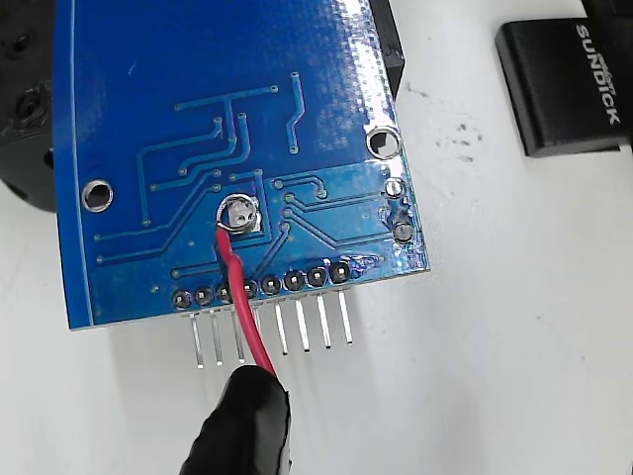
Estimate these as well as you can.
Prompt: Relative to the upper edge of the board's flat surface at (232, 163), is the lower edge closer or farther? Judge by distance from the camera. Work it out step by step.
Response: Normal (right, down, forward): (0.00, -0.23, -0.97)
Result: closer

